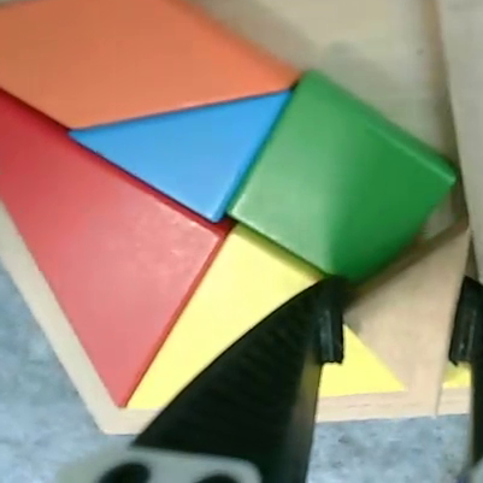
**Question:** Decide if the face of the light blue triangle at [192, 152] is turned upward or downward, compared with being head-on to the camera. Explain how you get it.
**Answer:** Normal (right, down, forward): [-0.33, 0.50, -0.80]
Result: down

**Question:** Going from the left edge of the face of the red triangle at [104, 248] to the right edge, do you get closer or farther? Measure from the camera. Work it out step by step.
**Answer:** Normal (right, down, forward): [-0.35, 0.51, -0.79]
Result: closer

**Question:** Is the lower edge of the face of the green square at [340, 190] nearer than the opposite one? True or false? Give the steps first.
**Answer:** Normal (right, down, forward): [-0.31, 0.51, -0.80]
Result: false

